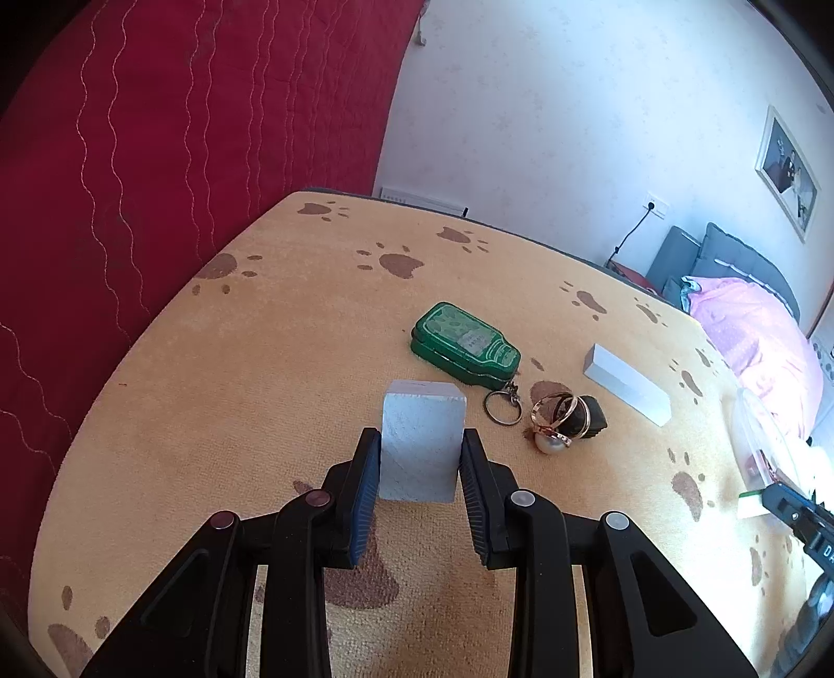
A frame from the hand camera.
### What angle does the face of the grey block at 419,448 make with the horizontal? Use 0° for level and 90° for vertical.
52°

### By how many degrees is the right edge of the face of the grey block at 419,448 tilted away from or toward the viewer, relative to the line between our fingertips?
toward by 1°

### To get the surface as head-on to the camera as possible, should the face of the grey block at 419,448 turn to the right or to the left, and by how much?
0°

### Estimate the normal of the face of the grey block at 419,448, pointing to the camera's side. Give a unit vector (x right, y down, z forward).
x=0.00, y=0.03, z=-1.00

